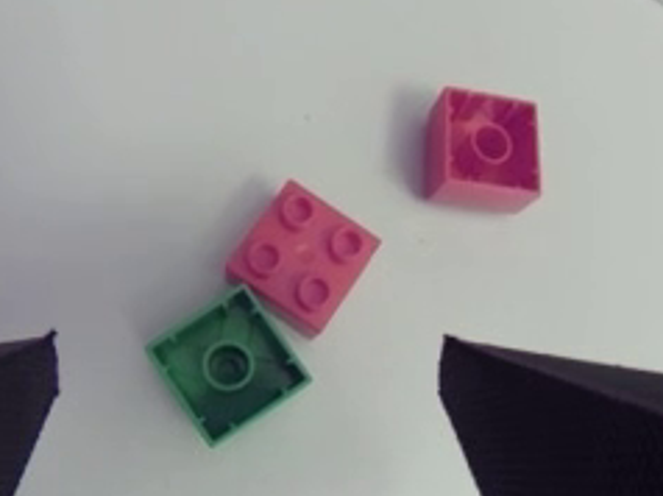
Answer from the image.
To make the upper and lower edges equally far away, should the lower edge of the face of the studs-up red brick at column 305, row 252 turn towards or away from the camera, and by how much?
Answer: turn it away from the camera by 13 degrees
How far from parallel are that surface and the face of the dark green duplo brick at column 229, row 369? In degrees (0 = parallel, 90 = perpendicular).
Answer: 4 degrees
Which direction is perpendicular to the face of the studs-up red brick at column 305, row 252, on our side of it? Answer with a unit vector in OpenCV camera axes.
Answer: x=0.17, y=-0.23, z=-0.96
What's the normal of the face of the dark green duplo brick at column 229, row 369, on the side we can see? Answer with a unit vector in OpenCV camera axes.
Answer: x=0.11, y=-0.26, z=-0.96
